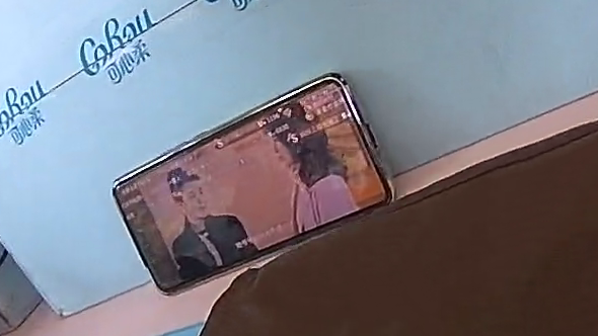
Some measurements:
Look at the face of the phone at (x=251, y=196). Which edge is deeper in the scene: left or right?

left

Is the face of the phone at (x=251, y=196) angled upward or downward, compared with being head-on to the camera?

down

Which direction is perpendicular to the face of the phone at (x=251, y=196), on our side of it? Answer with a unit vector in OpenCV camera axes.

[-0.37, 0.19, -0.91]

